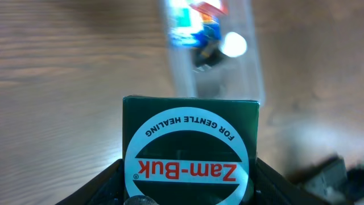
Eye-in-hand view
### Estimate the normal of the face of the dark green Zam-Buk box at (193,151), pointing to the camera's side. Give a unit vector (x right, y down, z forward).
[0.00, -0.03, -1.00]

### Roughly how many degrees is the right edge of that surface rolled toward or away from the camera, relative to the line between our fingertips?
away from the camera by 1 deg

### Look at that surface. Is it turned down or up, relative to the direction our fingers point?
up

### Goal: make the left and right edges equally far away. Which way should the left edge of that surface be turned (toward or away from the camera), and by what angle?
turn it away from the camera by 4 deg

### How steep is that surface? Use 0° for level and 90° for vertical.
20 deg

